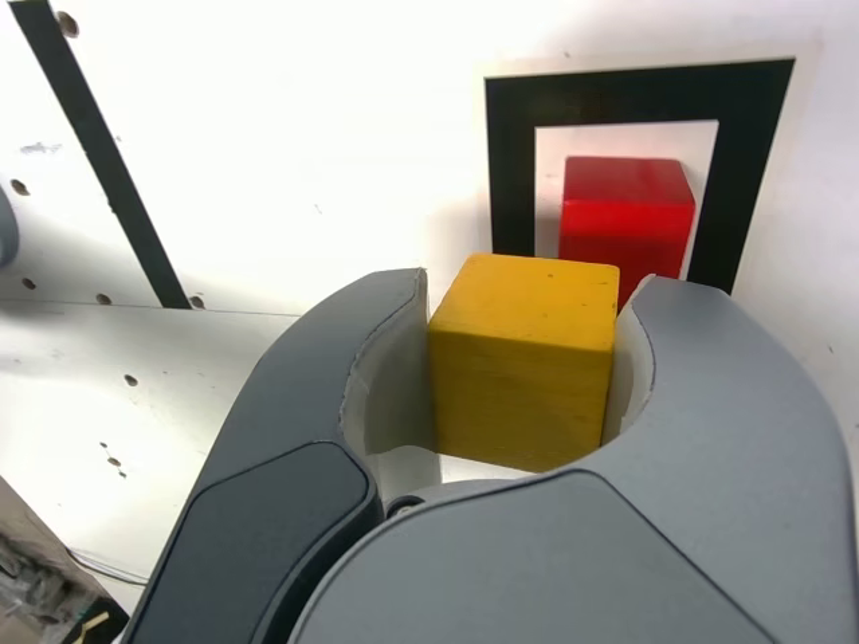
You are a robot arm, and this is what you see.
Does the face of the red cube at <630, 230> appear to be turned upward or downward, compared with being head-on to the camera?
Downward

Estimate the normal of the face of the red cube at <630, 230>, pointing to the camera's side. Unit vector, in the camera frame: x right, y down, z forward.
(-0.26, 0.54, -0.80)

